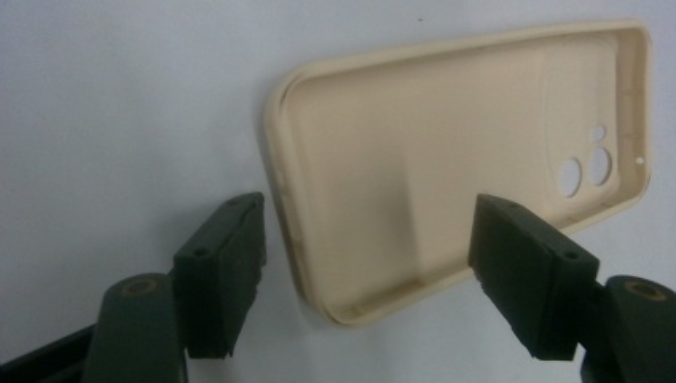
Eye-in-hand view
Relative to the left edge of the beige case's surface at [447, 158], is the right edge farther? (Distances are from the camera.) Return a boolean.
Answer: True
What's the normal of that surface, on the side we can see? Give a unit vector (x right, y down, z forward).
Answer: (0.37, 0.12, -0.92)
